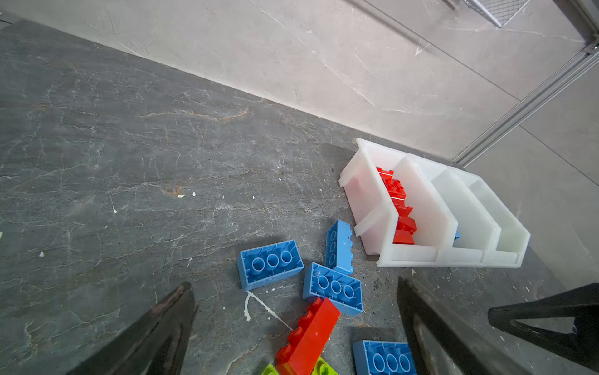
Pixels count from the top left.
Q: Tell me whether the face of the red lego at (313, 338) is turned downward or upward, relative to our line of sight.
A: Up
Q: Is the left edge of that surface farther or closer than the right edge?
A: Closer
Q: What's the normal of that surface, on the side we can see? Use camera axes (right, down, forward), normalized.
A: x=0.39, y=-0.62, z=-0.68
